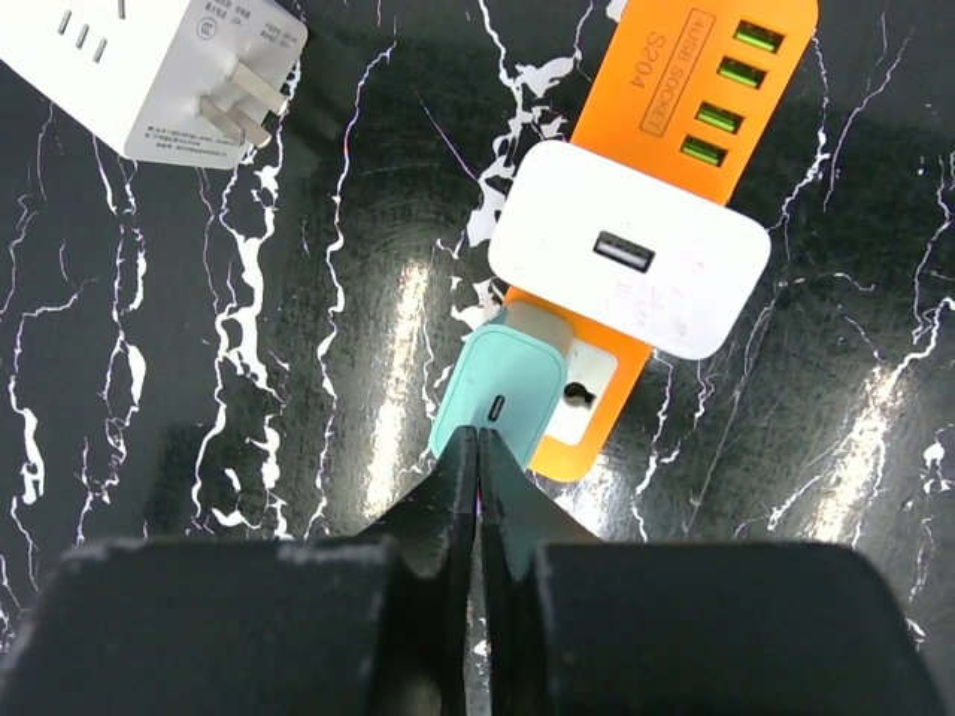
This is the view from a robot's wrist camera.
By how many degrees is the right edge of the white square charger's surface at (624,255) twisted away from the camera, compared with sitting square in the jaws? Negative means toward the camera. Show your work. Normal (right, down, forward): x=-0.22, y=0.25, z=-0.94
Line between the fingertips: x=1.00, y=-0.01, z=-0.01
Result: -12
